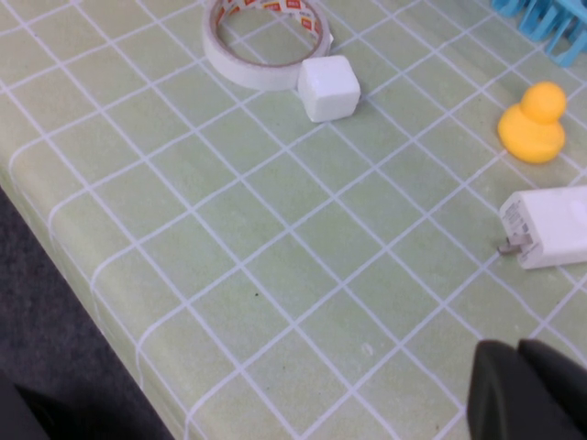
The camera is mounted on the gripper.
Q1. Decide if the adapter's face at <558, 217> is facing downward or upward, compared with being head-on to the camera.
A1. up

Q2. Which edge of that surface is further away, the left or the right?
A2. right

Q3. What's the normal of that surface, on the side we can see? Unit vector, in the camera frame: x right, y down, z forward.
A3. x=0.15, y=-0.48, z=-0.87

